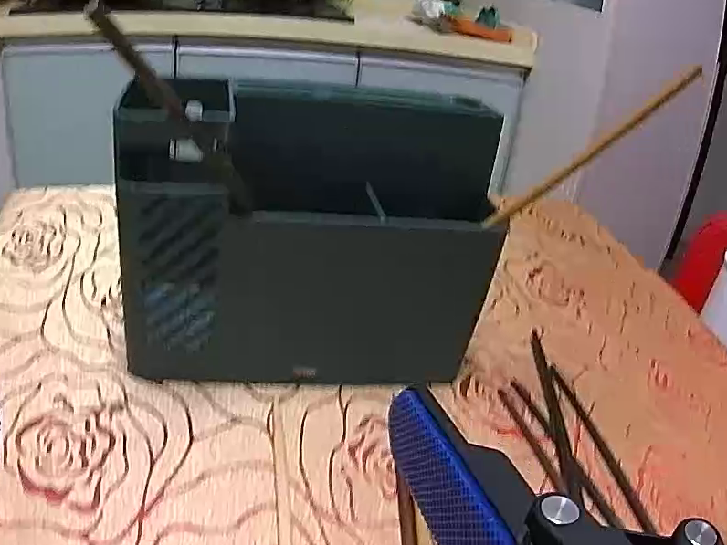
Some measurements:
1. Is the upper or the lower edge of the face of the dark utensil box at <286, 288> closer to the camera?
the upper edge
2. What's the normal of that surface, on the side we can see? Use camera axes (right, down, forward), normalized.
(0.19, 0.56, -0.81)
